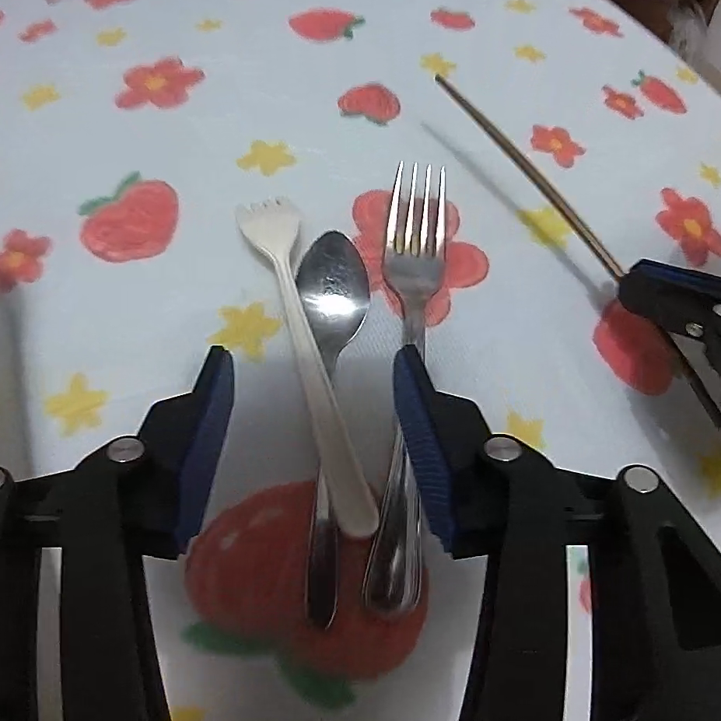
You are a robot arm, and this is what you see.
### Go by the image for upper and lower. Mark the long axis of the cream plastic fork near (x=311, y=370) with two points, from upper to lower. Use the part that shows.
(x=263, y=199) and (x=363, y=538)

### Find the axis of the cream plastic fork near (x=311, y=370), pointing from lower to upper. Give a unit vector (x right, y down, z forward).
(-0.31, -0.93, 0.19)

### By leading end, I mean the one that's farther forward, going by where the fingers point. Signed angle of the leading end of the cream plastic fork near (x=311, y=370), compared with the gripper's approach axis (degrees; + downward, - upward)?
-47

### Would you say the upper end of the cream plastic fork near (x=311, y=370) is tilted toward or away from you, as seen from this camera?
away from me

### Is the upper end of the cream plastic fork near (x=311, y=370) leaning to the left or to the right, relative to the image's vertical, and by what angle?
16° to the left

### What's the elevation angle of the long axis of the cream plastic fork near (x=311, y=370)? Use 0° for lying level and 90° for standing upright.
7°

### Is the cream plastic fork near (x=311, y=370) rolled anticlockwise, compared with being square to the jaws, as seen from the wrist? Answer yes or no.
yes

